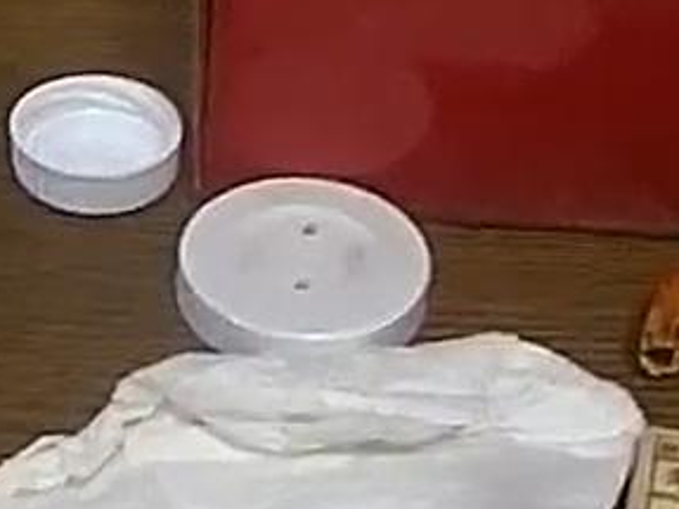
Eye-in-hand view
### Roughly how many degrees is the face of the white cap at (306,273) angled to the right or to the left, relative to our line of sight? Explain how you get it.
Normal (right, down, forward): x=0.10, y=-0.73, z=-0.68
Result: 7° right

